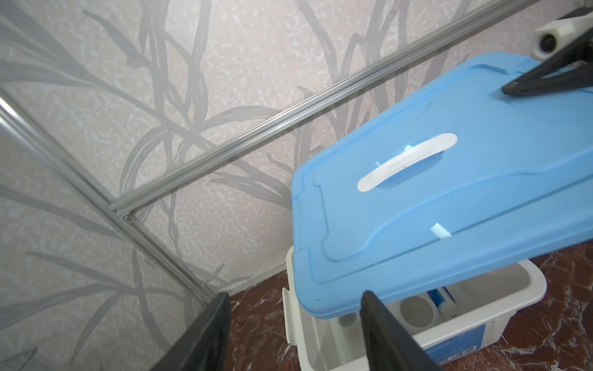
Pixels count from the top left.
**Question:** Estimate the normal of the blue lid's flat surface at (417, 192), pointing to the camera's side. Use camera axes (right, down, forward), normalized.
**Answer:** [-0.57, -0.65, -0.50]

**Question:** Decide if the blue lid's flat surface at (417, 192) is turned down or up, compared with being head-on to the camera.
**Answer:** up

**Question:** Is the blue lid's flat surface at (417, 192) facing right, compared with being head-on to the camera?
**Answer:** no

